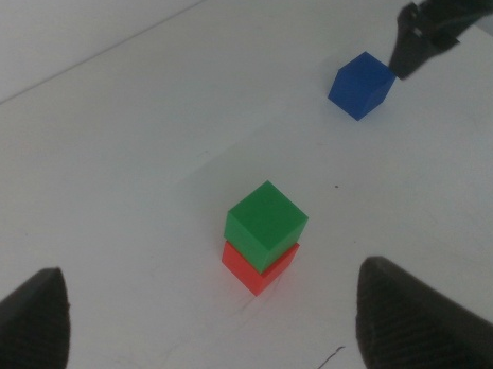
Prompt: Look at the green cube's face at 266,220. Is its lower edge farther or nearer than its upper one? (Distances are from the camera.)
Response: nearer

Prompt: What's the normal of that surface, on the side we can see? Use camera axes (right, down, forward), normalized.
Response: (0.06, -0.41, -0.91)

